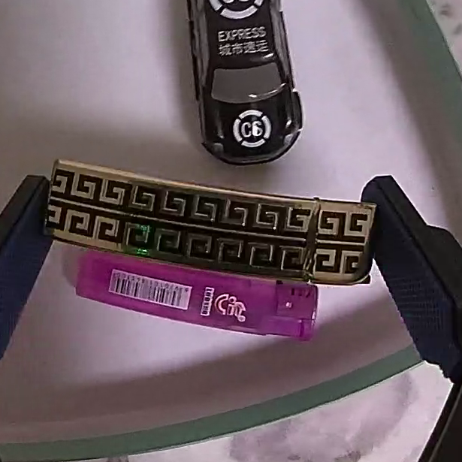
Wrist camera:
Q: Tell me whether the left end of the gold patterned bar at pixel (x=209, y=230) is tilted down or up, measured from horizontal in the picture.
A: Up.
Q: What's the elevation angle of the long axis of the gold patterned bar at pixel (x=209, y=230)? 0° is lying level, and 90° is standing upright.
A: 1 degree.
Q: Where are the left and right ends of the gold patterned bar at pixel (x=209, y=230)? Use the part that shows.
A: (x=47, y=196) and (x=372, y=250)
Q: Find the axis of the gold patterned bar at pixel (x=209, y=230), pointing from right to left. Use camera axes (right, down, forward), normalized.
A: (-0.99, -0.16, -0.03)
